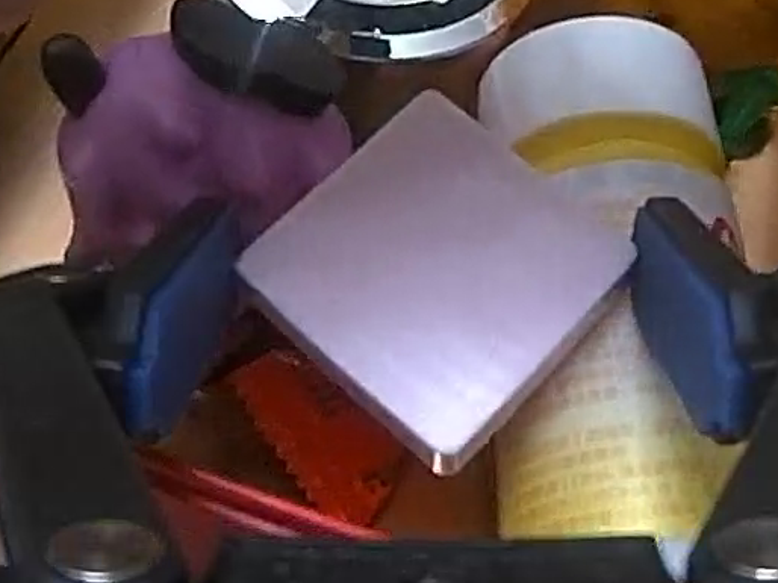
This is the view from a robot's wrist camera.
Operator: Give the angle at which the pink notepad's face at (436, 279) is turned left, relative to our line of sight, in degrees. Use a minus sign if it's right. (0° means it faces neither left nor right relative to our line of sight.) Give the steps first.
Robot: Normal (right, down, forward): [0.01, -0.36, -0.93]
Result: -3
